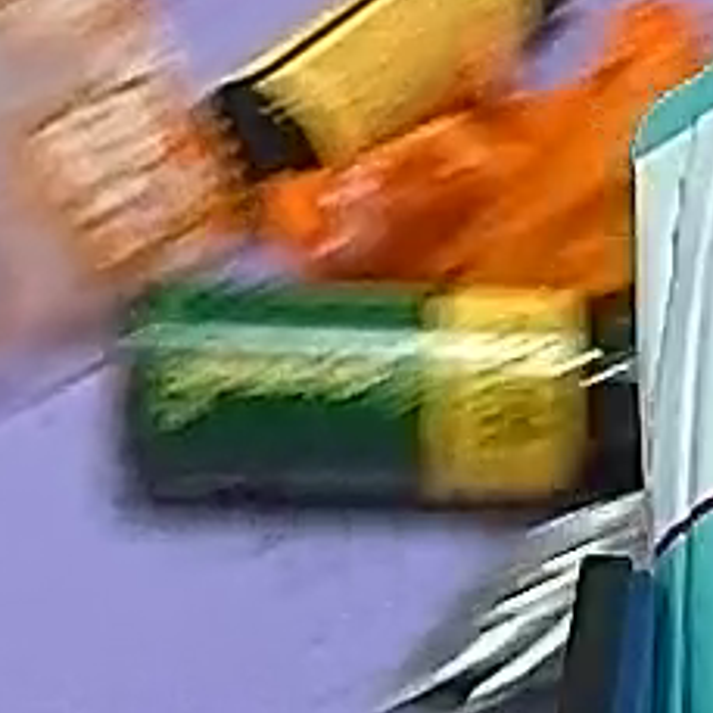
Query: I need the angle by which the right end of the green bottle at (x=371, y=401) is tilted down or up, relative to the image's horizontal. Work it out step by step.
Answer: Ends: right (x=630, y=409); left (x=113, y=390)
Result: 2° down.
